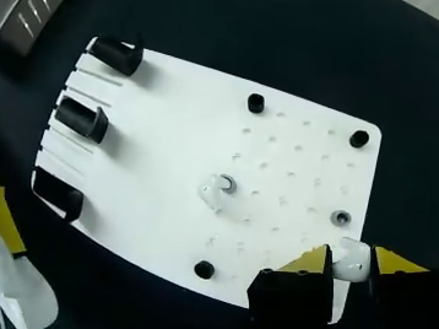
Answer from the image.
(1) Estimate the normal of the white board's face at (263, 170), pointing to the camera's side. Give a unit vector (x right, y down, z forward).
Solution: (-0.16, -0.20, -0.97)
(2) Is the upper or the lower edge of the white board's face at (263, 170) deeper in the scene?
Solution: upper
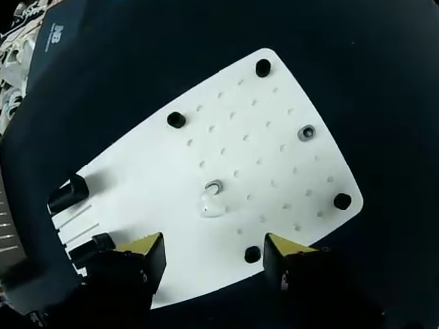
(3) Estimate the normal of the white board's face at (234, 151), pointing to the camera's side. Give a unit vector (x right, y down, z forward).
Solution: (-0.15, -0.01, -0.99)
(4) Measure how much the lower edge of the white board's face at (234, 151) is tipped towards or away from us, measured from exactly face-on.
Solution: towards by 4°
